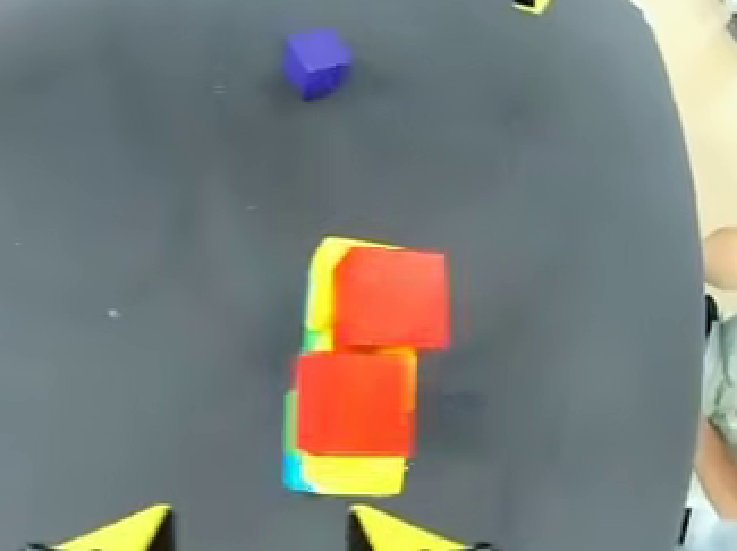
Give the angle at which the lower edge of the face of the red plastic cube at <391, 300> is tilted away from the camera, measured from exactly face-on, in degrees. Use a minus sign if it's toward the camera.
-12
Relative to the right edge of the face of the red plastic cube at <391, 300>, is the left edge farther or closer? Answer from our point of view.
Closer.
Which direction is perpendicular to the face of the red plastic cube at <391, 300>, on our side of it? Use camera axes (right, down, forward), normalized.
x=0.26, y=-0.26, z=-0.93
